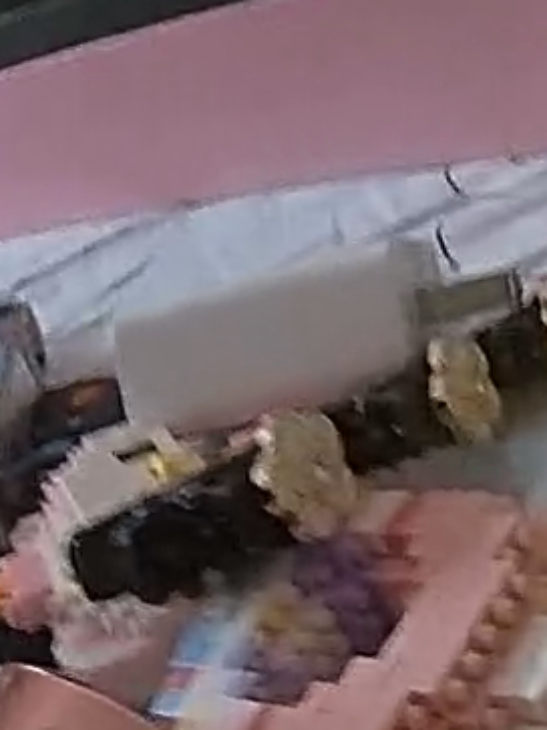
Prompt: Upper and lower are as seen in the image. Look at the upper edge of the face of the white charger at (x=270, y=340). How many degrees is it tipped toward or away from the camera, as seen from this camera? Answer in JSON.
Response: {"direction": "away", "degrees": 1}

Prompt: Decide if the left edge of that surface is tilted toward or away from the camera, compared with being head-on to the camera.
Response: away

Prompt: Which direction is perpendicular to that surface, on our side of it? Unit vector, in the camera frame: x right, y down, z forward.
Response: [-0.41, 0.00, -0.91]

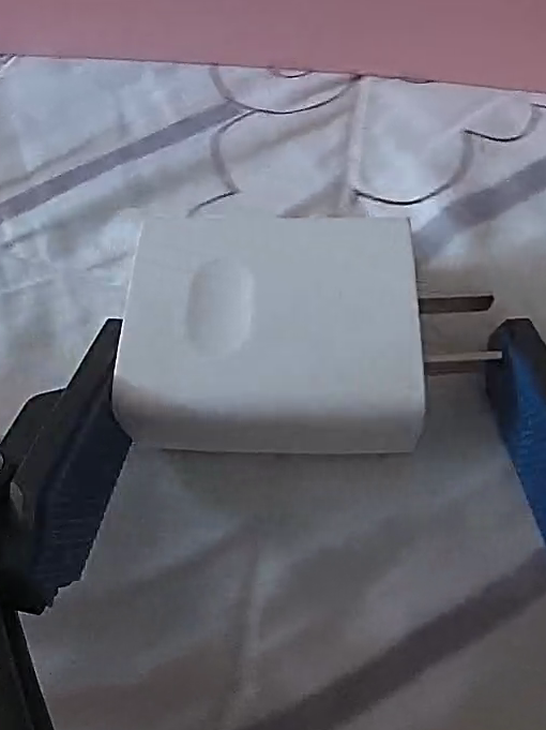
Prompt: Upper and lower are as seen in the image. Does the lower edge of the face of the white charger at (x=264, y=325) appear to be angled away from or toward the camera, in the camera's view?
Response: toward

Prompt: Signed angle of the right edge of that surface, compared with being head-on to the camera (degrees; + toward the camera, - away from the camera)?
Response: 7

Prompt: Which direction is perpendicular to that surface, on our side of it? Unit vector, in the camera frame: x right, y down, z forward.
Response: [-0.10, -0.39, -0.92]

